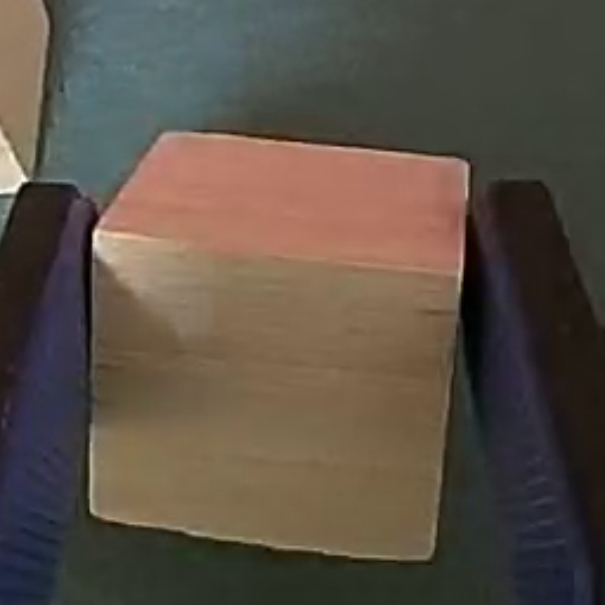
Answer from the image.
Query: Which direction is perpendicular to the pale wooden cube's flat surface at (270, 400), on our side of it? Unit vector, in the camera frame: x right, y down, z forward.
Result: [-0.22, 0.41, -0.89]
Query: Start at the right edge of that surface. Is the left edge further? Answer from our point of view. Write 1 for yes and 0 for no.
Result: 1
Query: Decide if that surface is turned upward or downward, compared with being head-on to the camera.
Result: downward
